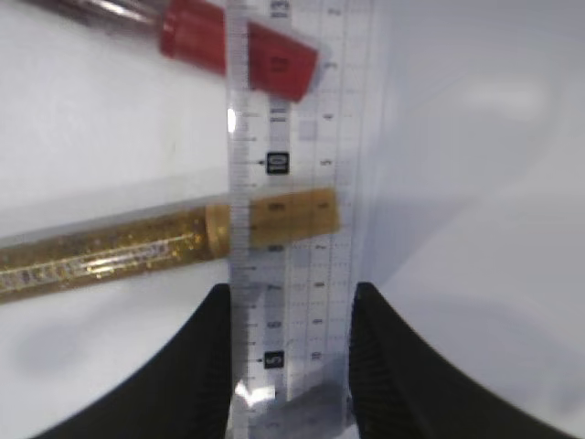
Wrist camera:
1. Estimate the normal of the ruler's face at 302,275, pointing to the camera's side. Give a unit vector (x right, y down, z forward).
(0.24, 0.28, -0.93)
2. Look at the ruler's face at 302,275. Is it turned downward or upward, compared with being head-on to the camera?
down
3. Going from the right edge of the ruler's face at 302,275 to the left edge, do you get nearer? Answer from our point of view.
yep
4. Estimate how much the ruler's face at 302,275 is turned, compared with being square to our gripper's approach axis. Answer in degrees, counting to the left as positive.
-13
